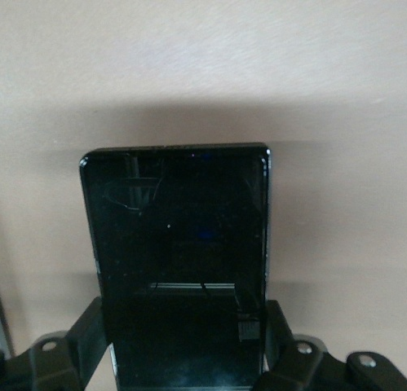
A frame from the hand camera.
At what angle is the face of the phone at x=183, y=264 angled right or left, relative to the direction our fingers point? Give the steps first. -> Normal (right, down, forward): x=-0.05, y=0.27, z=-0.96
Fingers: x=0.01, y=-0.11, z=0.99
Result: 2° left
